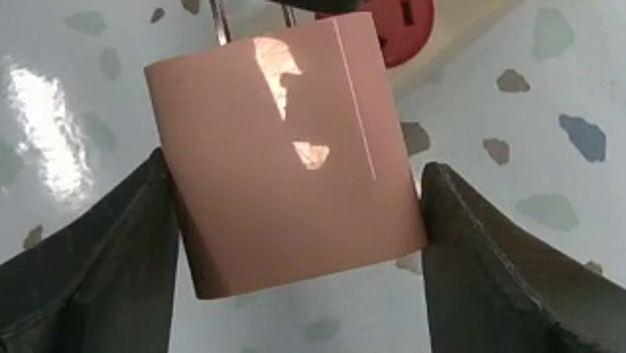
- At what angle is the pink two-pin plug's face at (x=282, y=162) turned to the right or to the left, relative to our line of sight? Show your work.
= Normal (right, down, forward): (-0.05, 0.10, -0.99)
Result: 5 degrees left.
